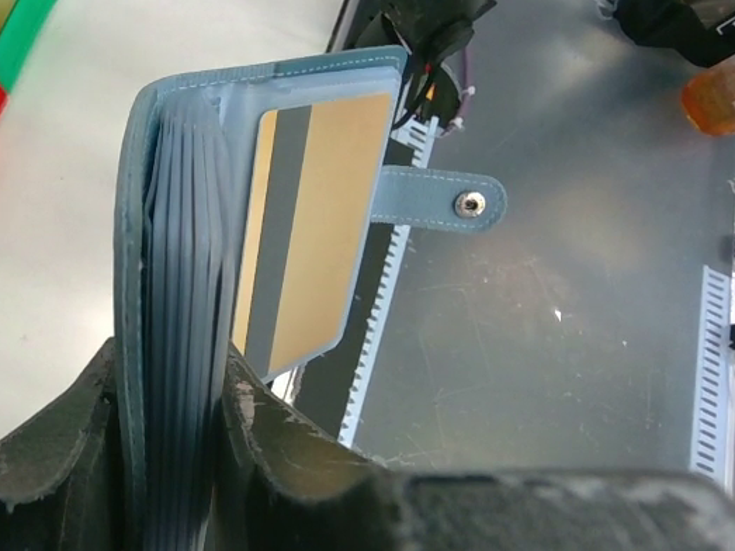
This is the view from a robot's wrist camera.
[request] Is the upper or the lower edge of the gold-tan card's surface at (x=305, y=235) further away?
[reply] The lower edge.
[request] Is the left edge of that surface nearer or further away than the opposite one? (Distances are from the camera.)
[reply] Nearer.
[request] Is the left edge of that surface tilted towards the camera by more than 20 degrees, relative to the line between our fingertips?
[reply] Yes.
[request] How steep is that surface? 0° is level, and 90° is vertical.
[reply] 52 degrees.
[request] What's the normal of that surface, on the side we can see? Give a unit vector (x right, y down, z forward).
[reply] [0.84, 0.41, -0.36]
